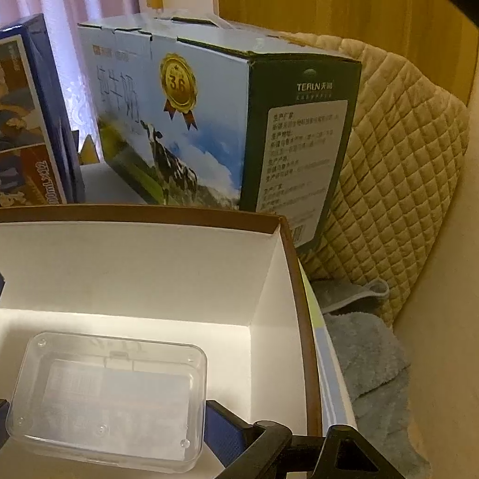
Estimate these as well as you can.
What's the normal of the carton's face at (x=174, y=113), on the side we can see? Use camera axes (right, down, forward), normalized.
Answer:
(-0.78, 0.34, -0.53)
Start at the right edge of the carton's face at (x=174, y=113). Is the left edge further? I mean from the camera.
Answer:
yes
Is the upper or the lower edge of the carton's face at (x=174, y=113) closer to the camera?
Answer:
upper
